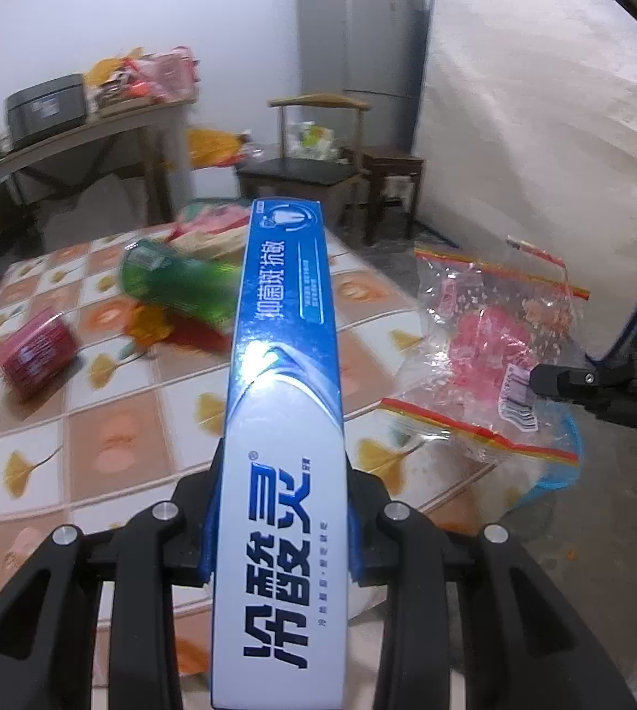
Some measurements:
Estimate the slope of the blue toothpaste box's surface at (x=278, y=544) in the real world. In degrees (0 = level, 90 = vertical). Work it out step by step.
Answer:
Normal (right, down, forward): (0.11, -0.67, -0.74)
Up: (0.06, -0.72, -0.69)
Result: 5°.
